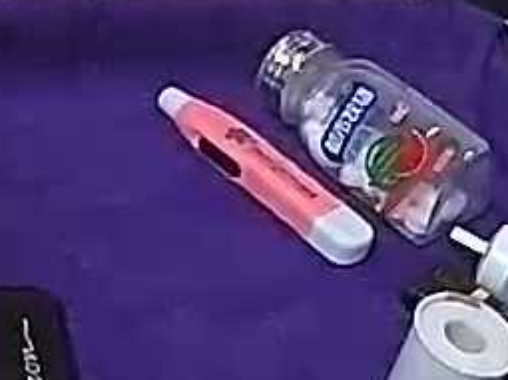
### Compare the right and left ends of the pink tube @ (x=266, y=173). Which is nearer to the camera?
the right end

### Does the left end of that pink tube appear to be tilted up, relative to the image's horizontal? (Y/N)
Y

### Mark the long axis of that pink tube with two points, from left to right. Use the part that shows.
(x=161, y=92) and (x=368, y=256)

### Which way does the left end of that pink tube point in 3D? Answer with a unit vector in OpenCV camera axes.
(-0.68, -0.56, 0.48)

